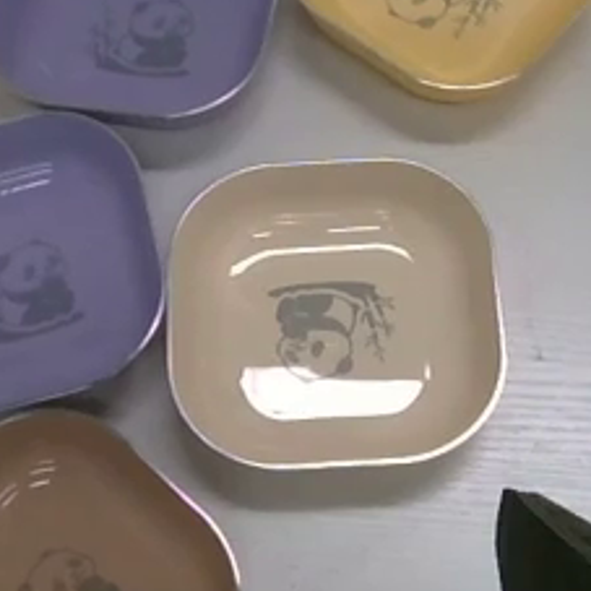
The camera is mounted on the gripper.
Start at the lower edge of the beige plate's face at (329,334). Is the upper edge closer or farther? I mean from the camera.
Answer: farther
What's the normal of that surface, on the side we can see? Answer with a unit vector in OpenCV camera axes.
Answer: [-0.03, -0.41, -0.91]
